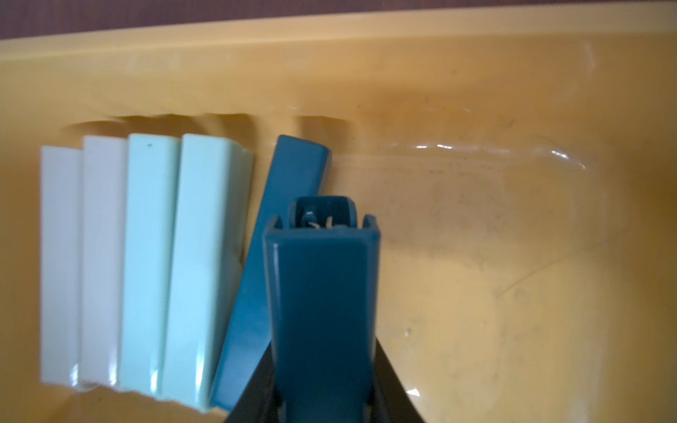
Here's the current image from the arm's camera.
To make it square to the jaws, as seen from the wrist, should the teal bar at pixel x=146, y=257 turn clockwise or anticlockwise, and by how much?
Turn it 6 degrees anticlockwise

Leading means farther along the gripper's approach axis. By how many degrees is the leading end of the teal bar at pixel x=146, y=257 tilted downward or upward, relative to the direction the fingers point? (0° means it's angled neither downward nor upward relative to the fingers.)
66 degrees up

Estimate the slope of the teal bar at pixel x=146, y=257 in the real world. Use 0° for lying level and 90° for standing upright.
0 degrees

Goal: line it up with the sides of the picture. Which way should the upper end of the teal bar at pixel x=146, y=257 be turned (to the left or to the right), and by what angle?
Turn it 3 degrees left

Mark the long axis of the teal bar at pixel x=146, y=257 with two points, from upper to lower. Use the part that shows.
x=154, y=133 and x=138, y=401

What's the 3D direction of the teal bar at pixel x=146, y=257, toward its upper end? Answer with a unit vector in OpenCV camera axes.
[0.10, -0.99, -0.06]

